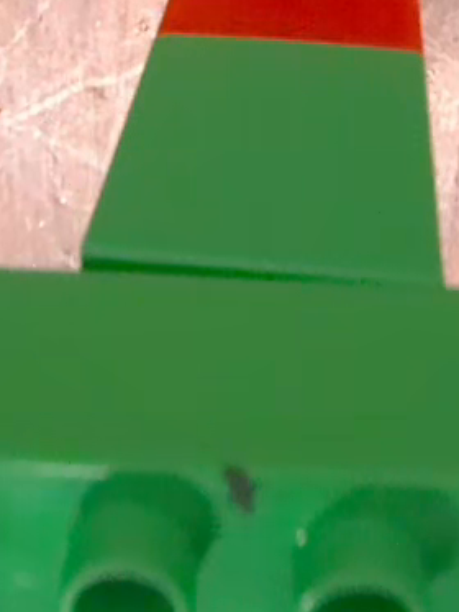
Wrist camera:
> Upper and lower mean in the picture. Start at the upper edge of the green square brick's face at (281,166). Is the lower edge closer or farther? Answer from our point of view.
Closer
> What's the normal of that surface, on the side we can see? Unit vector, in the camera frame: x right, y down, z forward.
(0.03, -0.74, -0.67)
